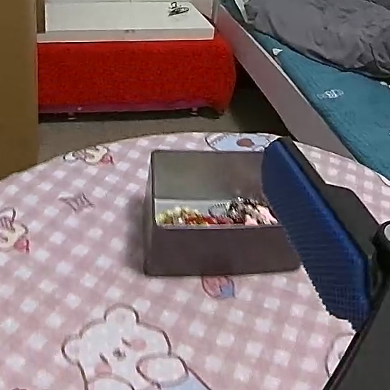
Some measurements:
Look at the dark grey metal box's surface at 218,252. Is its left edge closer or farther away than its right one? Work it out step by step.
Normal (right, down, forward): [0.10, 0.71, -0.70]
Result: Closer
